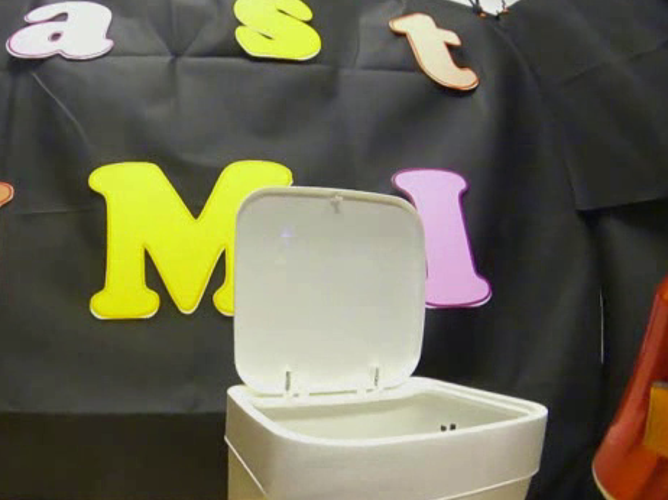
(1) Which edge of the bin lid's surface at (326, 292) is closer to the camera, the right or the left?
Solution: the left edge
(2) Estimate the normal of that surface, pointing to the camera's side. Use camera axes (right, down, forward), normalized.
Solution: (0.39, -0.06, -0.92)
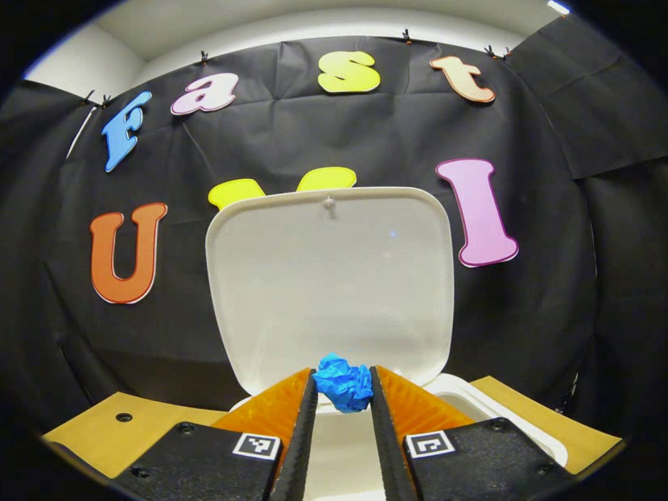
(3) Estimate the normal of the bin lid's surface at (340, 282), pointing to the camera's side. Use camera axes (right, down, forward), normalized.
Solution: (0.06, 0.06, -1.00)
